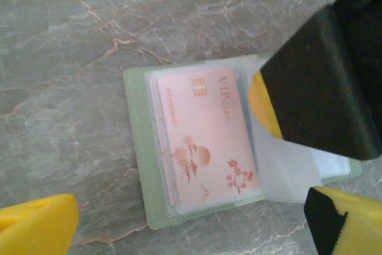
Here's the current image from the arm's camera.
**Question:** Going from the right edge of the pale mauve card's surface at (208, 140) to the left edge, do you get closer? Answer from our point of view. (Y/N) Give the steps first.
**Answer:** Normal (right, down, forward): (0.22, -0.08, -0.97)
Result: Y

